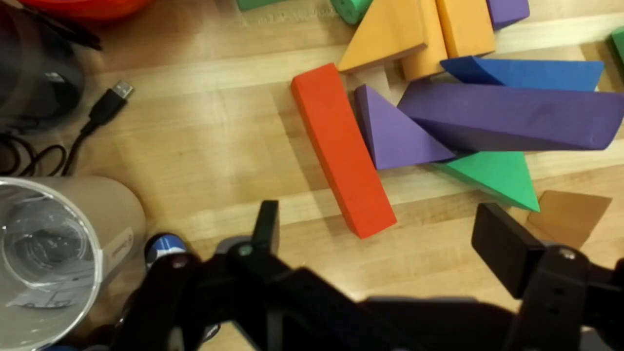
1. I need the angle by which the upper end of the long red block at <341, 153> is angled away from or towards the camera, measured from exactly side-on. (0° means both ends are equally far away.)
5° towards
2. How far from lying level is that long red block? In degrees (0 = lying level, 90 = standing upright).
0°
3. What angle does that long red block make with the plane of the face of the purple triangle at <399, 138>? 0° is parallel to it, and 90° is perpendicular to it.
1°
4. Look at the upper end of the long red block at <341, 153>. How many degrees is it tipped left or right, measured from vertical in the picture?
22° left
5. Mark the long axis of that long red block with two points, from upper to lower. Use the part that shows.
<308, 71> and <373, 234>
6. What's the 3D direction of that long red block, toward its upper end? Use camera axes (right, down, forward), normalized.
x=-0.38, y=-0.92, z=-0.10
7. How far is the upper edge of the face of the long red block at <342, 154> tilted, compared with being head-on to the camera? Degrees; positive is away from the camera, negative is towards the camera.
-1
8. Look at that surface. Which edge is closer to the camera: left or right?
left
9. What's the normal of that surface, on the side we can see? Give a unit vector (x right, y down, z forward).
x=0.08, y=0.07, z=-0.99
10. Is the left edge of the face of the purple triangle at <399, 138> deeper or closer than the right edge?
closer
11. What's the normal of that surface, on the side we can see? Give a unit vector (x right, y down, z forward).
x=0.14, y=0.03, z=-0.99
